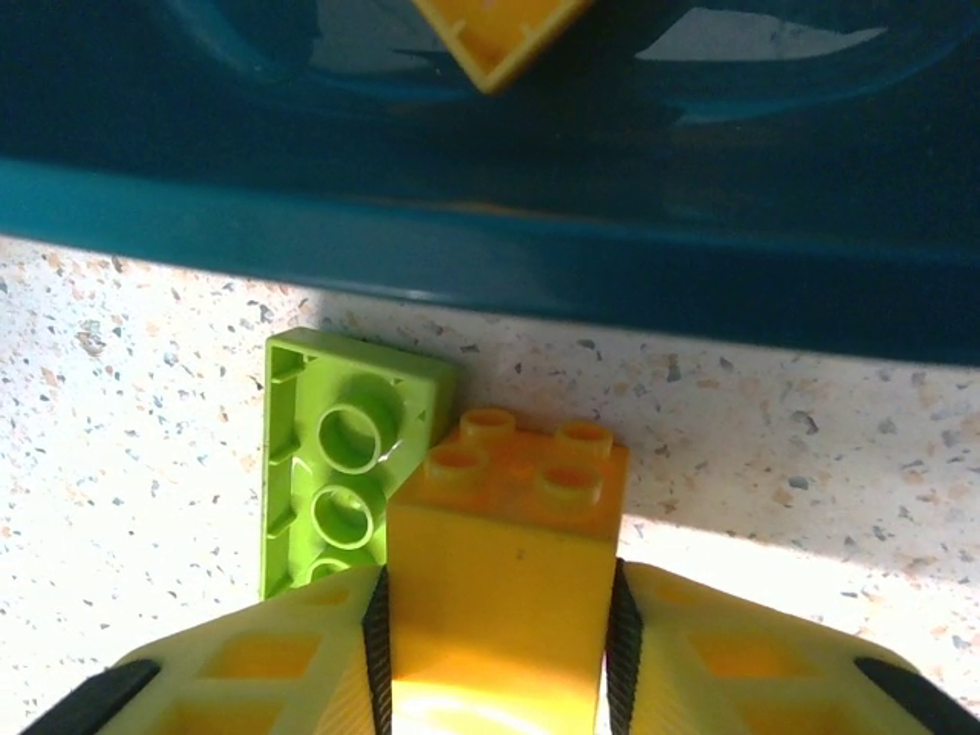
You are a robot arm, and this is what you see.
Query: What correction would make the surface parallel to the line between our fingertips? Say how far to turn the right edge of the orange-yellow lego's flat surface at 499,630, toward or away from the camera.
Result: Turn it 13° away from the camera.
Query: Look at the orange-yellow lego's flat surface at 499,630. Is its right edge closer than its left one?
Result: Yes.
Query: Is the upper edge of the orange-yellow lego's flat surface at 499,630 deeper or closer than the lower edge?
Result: Closer.
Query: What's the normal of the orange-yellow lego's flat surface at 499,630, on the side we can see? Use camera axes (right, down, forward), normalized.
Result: (-0.23, 0.30, -0.93)
